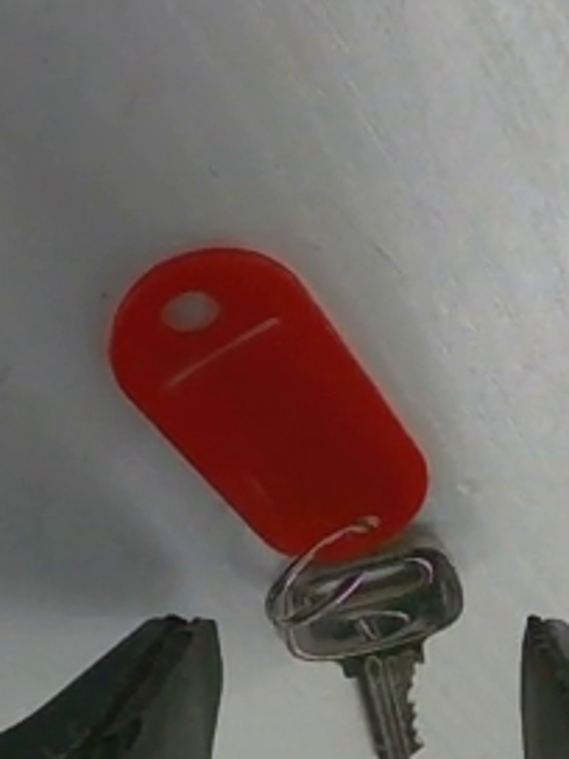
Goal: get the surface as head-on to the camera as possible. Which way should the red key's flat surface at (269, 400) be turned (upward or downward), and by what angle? turn it 37° up
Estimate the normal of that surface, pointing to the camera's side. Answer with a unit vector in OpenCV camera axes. (0.17, 0.58, -0.80)
